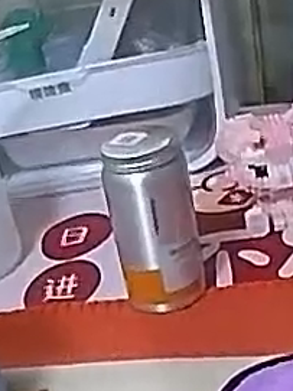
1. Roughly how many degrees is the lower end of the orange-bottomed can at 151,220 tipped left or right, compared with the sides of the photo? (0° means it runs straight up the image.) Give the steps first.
Ends: lower 169,311; upper 135,129
Result: Right by 11°.
